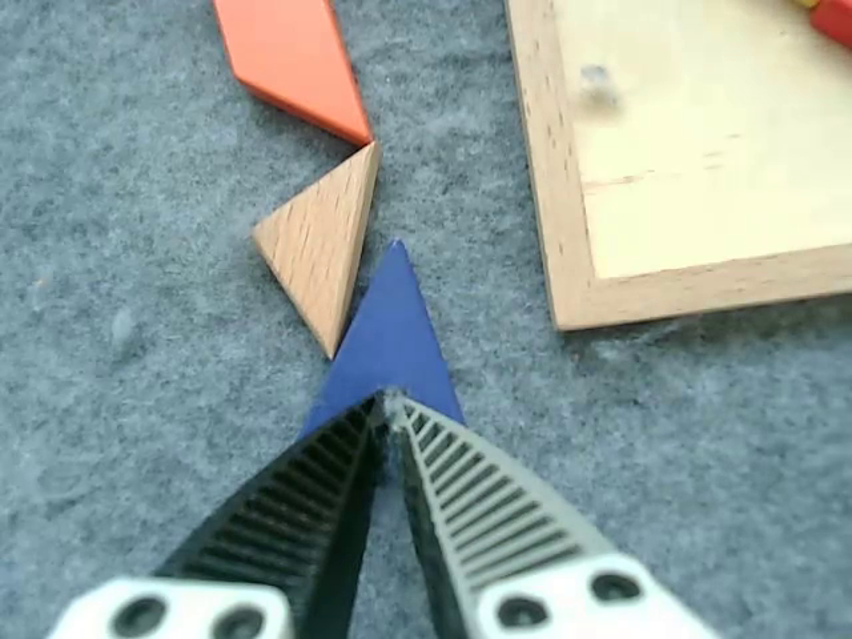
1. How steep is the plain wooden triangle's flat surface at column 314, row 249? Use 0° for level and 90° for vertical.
1°
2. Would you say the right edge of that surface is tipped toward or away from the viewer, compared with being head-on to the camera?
toward the viewer
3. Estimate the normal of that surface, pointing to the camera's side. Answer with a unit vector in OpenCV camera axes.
x=-0.11, y=-0.05, z=-0.99
